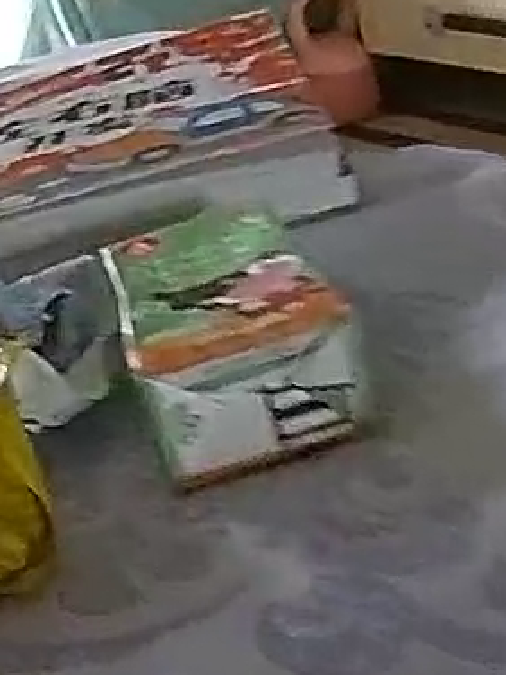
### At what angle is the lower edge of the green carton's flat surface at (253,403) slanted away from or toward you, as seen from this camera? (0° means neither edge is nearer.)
7 degrees away from me

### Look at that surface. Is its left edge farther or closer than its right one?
closer

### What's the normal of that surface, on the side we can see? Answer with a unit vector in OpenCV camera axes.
x=0.16, y=0.07, z=-0.98

